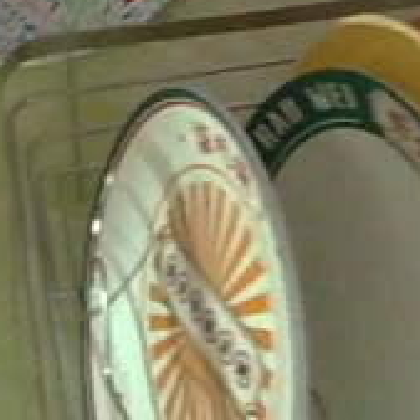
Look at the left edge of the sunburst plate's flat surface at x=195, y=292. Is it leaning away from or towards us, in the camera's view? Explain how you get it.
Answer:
Normal (right, down, forward): [-0.88, -0.01, -0.47]
Result: Away
